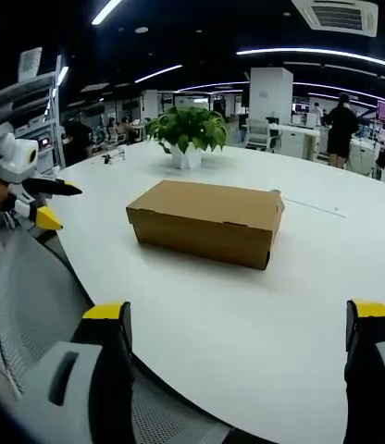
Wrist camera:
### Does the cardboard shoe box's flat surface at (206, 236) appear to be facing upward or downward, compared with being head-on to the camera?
down

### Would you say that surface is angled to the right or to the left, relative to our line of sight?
left

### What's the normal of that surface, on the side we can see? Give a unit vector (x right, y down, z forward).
x=-0.43, y=0.54, z=-0.72

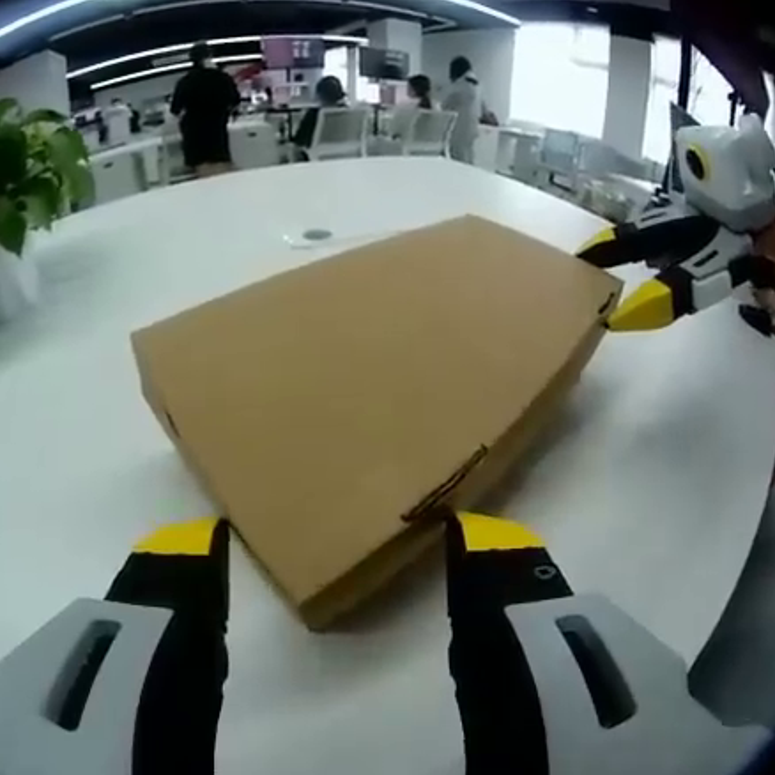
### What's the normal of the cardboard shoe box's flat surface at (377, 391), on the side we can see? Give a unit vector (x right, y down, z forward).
x=0.08, y=-0.70, z=-0.71

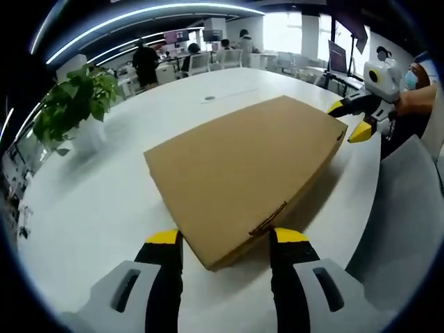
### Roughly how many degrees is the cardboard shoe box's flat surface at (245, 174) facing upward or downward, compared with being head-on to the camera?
40° up

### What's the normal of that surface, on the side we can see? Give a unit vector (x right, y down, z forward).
x=-0.08, y=-0.68, z=-0.73

